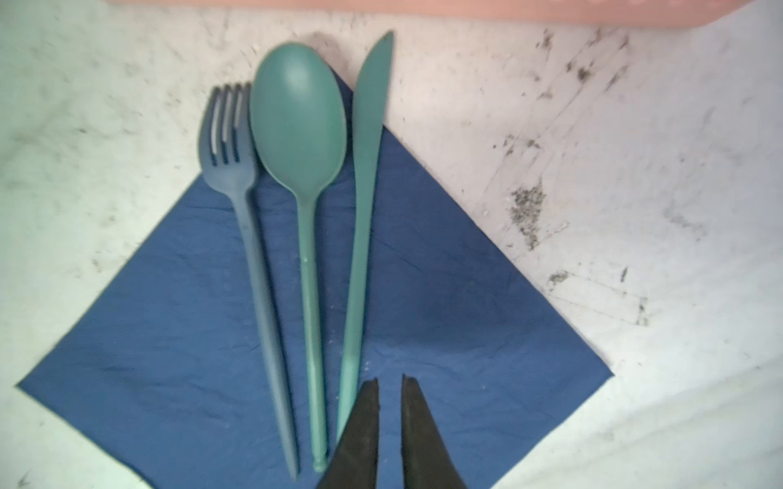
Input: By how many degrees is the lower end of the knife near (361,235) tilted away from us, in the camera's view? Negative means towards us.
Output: 6
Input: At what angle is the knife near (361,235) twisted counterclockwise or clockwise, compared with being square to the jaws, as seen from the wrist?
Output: 5 deg clockwise
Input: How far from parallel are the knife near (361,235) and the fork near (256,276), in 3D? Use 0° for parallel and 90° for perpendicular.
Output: 14 deg
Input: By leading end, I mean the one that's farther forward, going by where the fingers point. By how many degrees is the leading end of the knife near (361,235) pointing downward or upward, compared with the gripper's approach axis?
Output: 68 deg upward
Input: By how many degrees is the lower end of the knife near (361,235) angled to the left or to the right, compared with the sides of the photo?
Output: 4 deg to the left
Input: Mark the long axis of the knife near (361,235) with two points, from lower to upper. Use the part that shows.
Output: (346,441) and (376,29)
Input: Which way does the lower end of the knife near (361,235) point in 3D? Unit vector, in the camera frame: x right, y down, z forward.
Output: [-0.09, 0.99, 0.10]
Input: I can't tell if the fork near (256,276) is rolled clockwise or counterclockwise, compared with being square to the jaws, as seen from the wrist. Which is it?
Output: counterclockwise
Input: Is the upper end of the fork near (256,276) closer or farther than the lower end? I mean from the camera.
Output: closer
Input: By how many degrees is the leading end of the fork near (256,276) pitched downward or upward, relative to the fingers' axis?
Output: 72 deg upward
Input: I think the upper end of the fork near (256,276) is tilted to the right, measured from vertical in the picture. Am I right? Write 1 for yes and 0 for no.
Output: 0
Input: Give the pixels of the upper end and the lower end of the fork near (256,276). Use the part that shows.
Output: (216,82) and (298,476)
